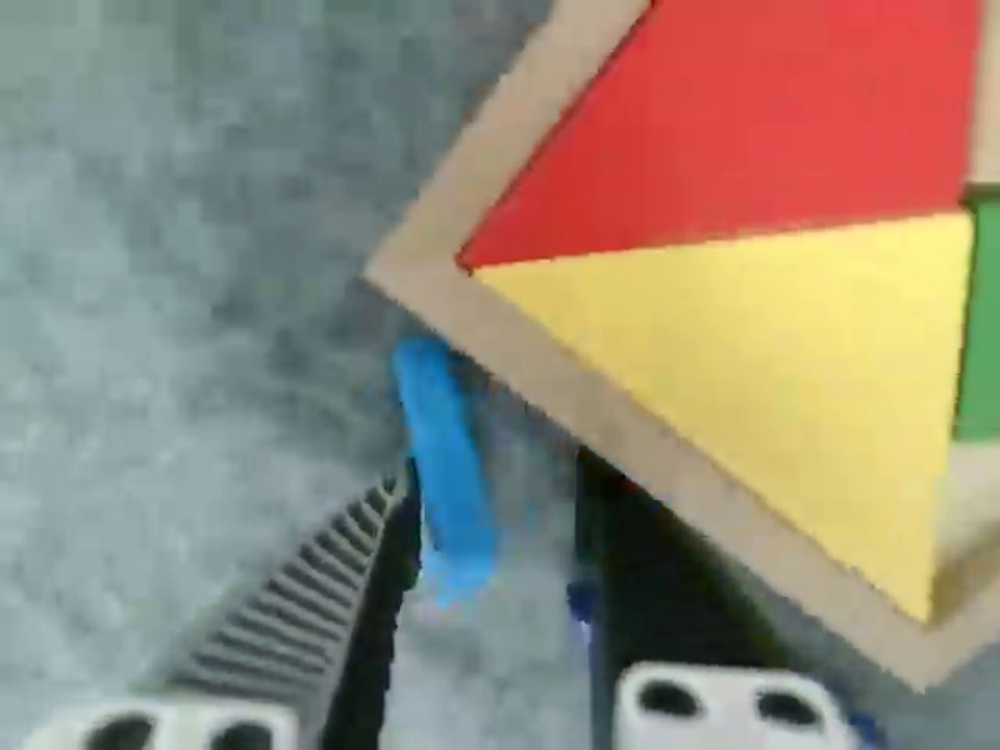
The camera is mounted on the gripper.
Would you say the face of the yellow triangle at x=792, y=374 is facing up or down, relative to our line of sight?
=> down
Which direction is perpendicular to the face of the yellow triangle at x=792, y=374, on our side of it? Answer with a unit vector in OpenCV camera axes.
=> [-0.02, 0.36, -0.93]
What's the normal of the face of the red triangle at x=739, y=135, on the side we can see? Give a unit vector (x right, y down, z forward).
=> [-0.03, 0.33, -0.94]
